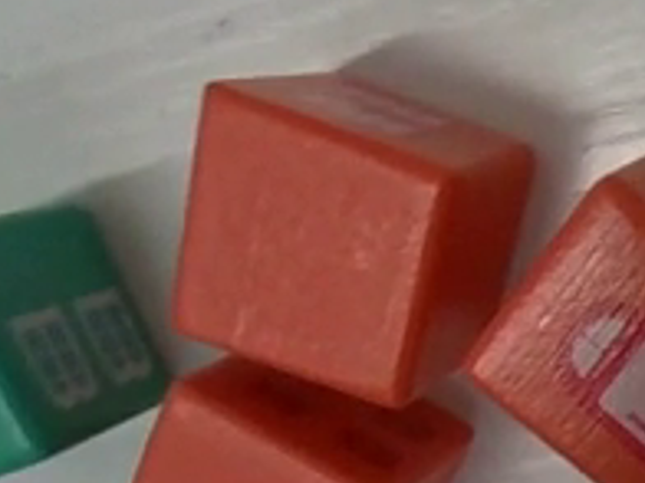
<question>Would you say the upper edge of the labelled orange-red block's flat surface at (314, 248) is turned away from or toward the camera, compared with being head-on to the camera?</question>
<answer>Toward</answer>
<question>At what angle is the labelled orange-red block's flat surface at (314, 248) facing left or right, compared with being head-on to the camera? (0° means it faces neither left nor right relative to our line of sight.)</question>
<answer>Left by 27 degrees</answer>
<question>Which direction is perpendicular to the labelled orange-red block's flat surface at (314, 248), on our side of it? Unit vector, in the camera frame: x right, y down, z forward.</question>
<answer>x=-0.44, y=0.16, z=-0.88</answer>
